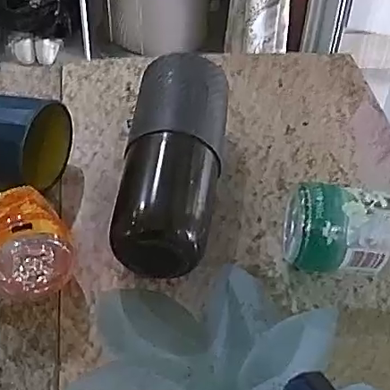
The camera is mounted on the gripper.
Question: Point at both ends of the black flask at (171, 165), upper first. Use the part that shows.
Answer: (190, 53) and (150, 277)

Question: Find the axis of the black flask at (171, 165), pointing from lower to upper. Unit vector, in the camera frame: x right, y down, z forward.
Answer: x=0.14, y=-0.85, z=0.50

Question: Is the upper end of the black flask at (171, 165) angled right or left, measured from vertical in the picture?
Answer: Right.

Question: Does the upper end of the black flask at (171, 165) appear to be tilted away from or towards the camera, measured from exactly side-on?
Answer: Away.

